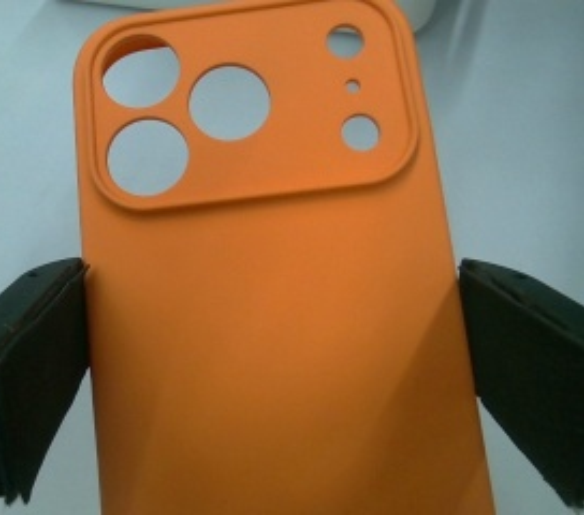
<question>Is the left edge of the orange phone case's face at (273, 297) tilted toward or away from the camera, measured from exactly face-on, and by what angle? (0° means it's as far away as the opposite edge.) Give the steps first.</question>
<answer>Normal (right, down, forward): (0.09, -0.10, -0.99)
Result: toward the camera by 3 deg</answer>
